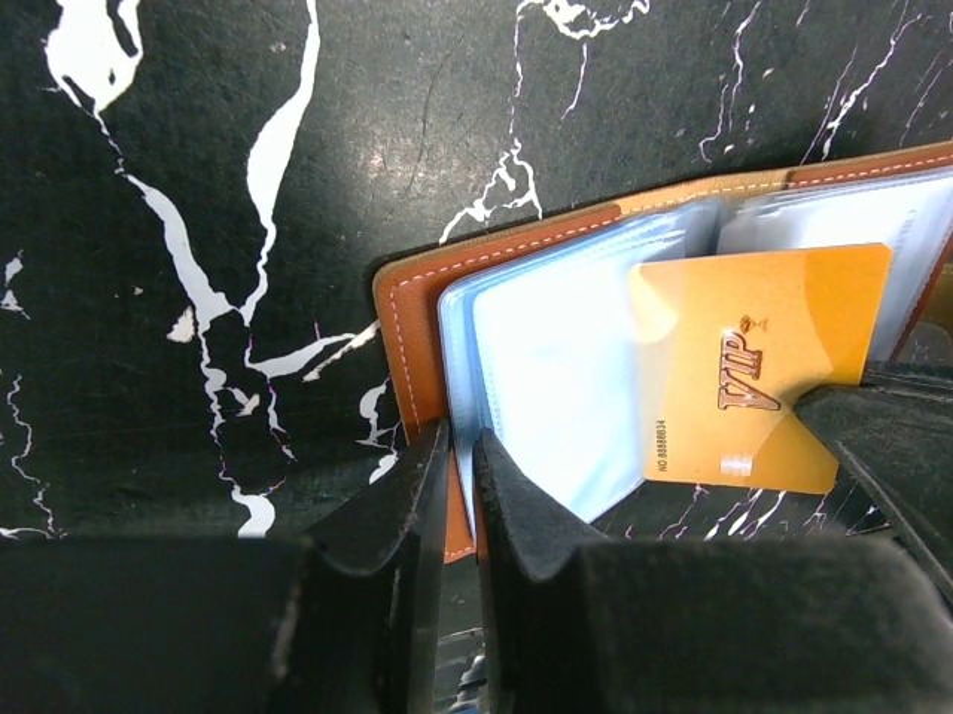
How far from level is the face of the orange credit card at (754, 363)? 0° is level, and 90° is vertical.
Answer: 42 deg
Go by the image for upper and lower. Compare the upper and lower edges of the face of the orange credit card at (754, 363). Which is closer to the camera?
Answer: Upper
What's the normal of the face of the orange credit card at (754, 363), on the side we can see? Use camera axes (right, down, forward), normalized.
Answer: [-0.33, 0.59, -0.74]
